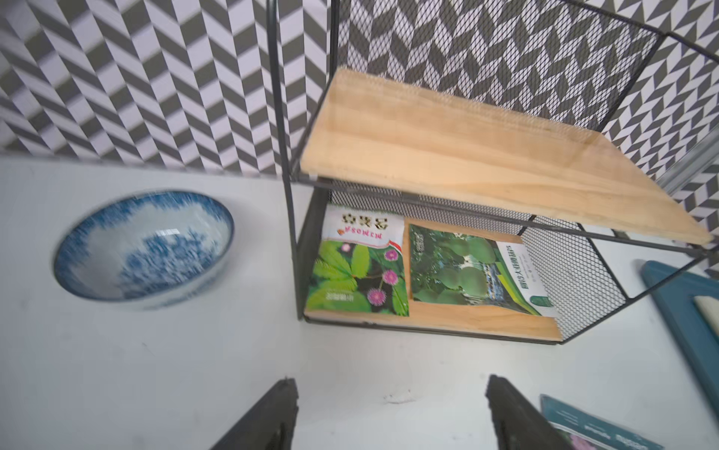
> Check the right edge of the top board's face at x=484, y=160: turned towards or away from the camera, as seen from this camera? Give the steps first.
Normal (right, down, forward): (0.14, -0.68, -0.72)
Result: away
